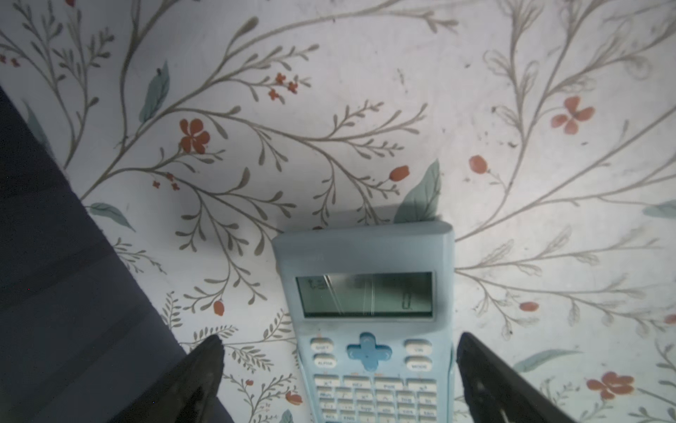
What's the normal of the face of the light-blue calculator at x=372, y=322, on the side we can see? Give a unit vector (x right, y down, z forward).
x=-0.15, y=0.34, z=-0.93
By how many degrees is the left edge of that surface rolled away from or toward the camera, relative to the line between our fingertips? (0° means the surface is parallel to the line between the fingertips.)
9 degrees away from the camera.
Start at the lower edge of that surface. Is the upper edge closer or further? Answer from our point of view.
Closer.
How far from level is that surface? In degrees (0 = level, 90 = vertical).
1 degree.
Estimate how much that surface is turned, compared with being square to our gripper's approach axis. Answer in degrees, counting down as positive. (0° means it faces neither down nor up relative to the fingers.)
-6
